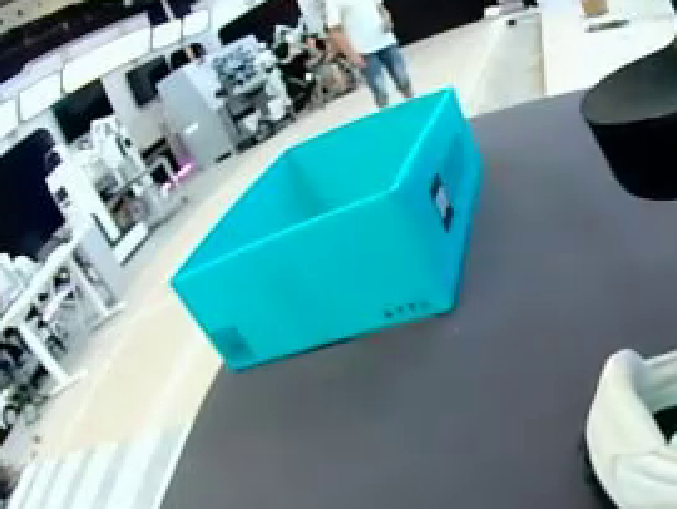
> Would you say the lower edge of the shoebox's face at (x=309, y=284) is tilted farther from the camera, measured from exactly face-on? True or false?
true
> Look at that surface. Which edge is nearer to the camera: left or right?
right
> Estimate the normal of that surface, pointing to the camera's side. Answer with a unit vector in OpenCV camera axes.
[-0.26, 0.55, -0.80]
